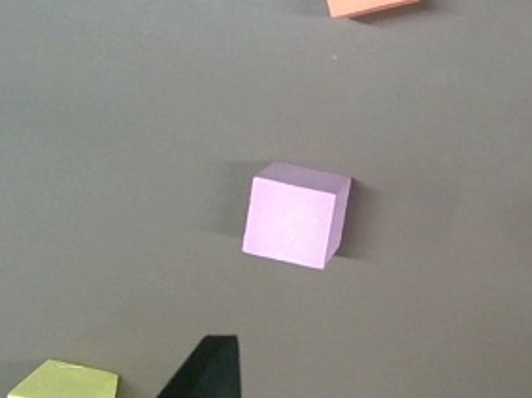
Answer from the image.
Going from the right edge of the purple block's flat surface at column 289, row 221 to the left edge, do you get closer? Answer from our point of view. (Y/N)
N

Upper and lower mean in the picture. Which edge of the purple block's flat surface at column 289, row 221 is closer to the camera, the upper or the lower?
Upper.

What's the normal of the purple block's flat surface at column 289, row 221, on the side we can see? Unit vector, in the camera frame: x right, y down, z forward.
[-0.27, 0.25, -0.93]

